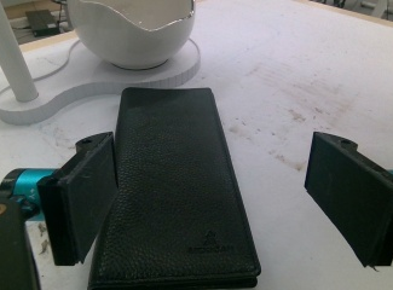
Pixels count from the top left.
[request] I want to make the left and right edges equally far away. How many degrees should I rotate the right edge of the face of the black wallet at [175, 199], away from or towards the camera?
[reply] Turn it 1° towards the camera.
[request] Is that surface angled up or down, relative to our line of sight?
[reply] Up.
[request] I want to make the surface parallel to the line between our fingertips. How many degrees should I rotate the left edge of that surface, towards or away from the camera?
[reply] Turn it 3° away from the camera.
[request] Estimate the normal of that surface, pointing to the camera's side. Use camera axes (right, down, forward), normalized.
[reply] (0.08, -0.72, -0.69)
